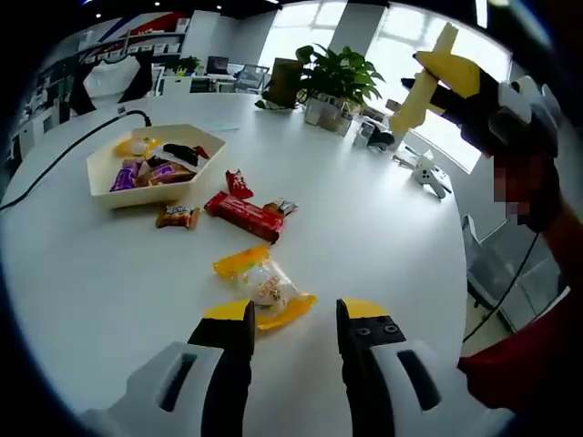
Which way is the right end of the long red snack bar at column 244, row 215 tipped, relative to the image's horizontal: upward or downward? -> Down.
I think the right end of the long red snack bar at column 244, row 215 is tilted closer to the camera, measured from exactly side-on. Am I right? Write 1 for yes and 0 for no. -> 1
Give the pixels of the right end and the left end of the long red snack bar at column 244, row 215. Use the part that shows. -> column 280, row 231 and column 208, row 198
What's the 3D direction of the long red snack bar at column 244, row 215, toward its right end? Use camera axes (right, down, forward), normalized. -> x=0.92, y=0.39, z=-0.09
